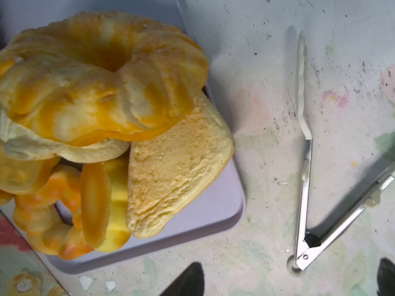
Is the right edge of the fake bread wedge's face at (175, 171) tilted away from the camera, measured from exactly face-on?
no

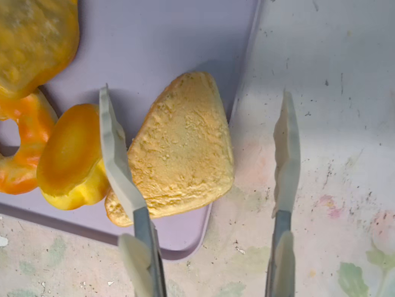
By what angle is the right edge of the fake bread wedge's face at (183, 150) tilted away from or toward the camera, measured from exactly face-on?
5° away from the camera

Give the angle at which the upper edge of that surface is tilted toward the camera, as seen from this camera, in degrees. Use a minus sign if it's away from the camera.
-20

